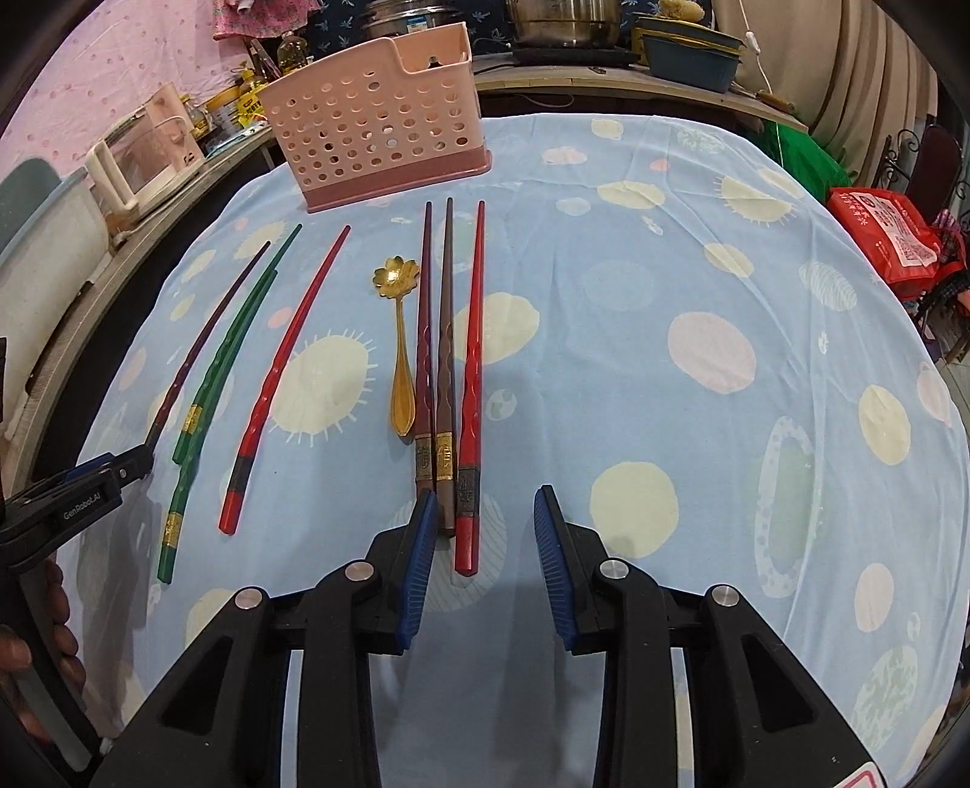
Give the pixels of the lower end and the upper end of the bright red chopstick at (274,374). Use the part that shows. (225,533) and (349,225)
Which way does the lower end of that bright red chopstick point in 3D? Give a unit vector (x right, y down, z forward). (-0.05, 0.83, -0.55)
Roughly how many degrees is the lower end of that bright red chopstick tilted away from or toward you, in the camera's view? 35° toward me
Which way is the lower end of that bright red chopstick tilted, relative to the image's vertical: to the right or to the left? To the left
